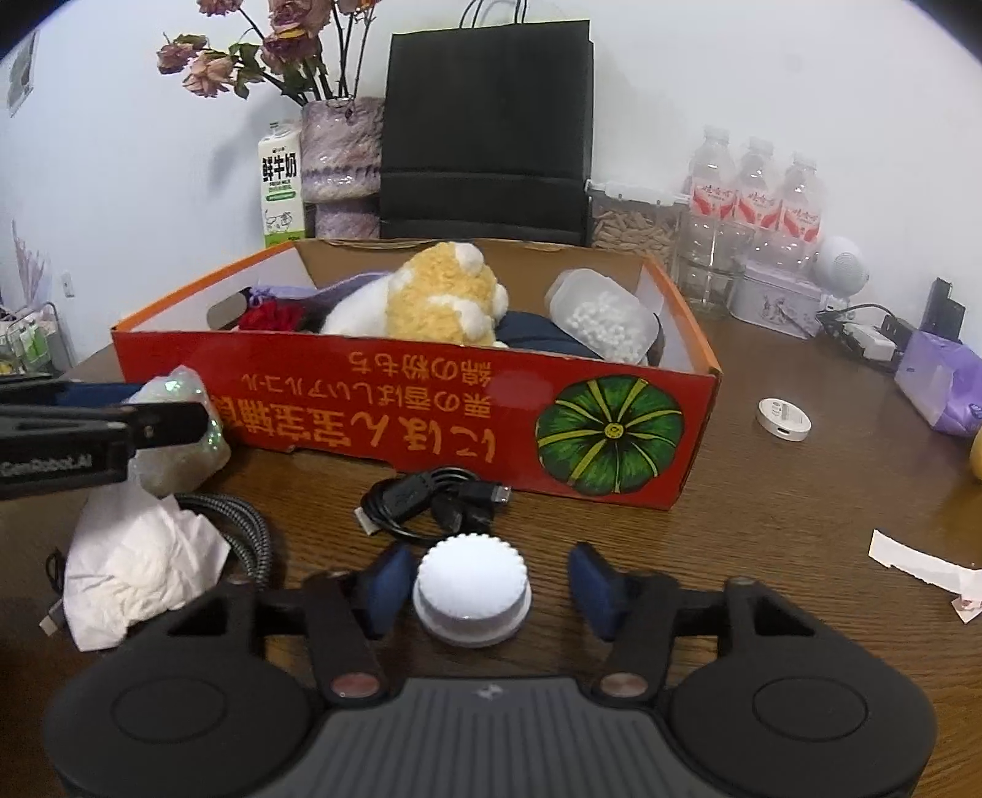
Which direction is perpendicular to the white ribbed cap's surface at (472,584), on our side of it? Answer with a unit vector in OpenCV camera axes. [0.01, -0.79, -0.61]
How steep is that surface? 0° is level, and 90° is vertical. 8°
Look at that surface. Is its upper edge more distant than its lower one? Yes
